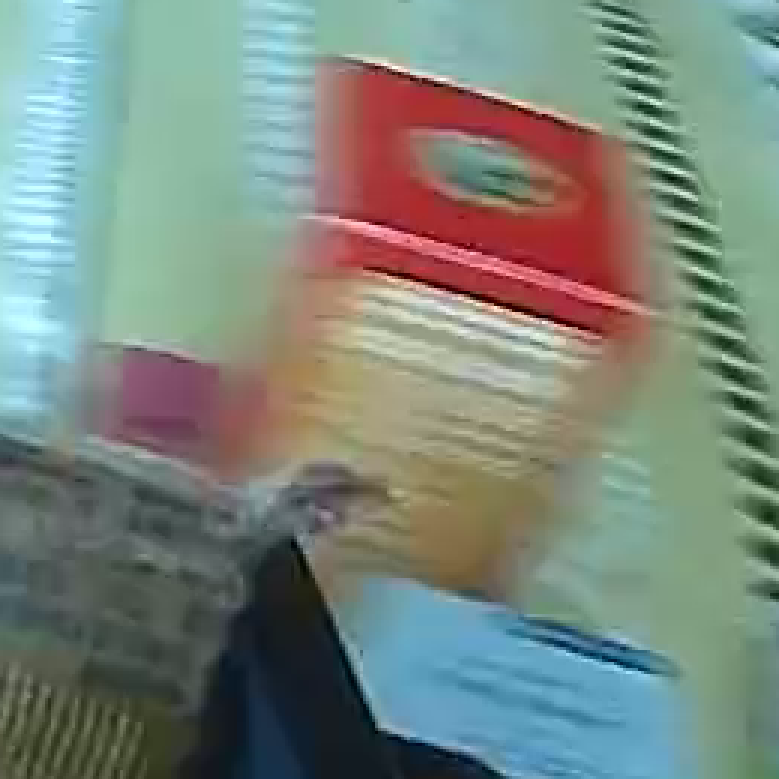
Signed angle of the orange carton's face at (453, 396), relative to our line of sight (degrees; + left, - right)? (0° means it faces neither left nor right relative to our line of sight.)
-5
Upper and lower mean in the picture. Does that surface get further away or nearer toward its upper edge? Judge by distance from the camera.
Nearer.
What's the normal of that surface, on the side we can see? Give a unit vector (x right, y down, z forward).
[0.04, 0.60, -0.80]
